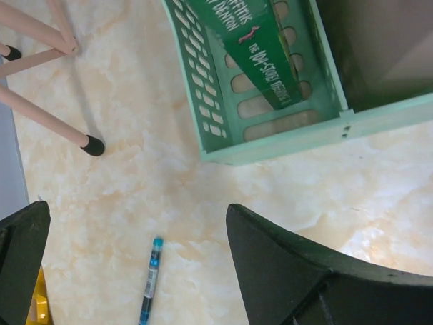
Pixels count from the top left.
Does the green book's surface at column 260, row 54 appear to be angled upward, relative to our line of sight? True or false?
False.
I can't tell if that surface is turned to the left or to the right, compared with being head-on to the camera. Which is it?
To the right.
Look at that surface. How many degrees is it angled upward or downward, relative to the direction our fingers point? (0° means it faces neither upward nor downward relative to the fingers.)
Downward by 28 deg.
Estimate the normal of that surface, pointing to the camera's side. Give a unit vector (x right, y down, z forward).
(0.30, 0.94, -0.15)
